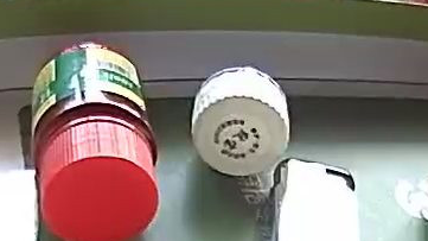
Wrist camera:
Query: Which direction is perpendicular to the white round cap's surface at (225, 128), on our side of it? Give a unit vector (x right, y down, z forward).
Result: [0.01, 0.44, -0.90]
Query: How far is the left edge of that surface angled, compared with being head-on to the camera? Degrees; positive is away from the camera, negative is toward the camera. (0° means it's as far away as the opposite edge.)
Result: -1
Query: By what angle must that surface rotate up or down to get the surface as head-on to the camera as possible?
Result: turn it 27 degrees up
